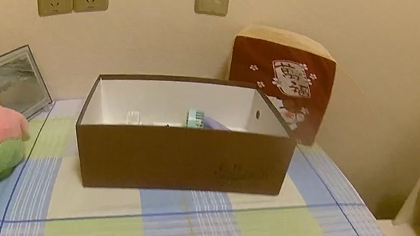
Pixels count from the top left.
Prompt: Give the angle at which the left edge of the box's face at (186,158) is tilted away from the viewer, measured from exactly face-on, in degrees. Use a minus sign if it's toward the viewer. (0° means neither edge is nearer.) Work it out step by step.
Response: Normal (right, down, forward): x=0.13, y=0.46, z=-0.88
Result: -5

